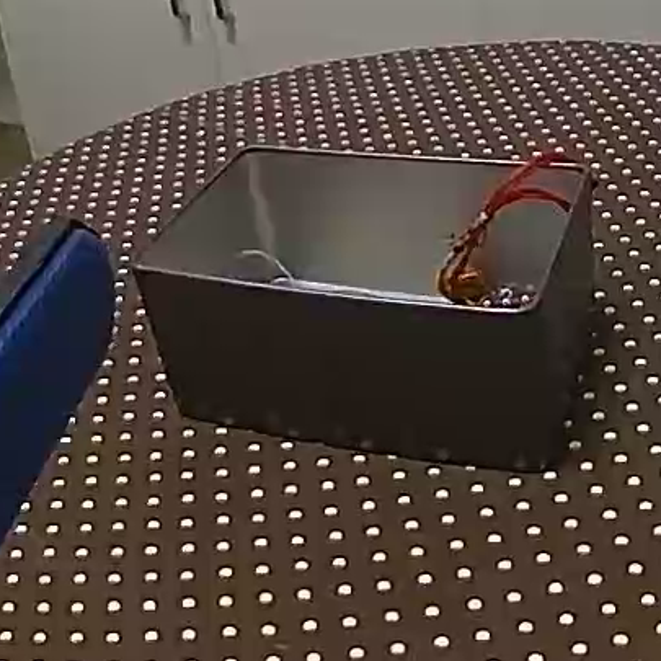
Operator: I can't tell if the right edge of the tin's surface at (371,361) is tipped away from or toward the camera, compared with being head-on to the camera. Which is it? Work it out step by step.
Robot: Normal (right, down, forward): x=-0.38, y=0.59, z=-0.71
Result: Toward the camera.
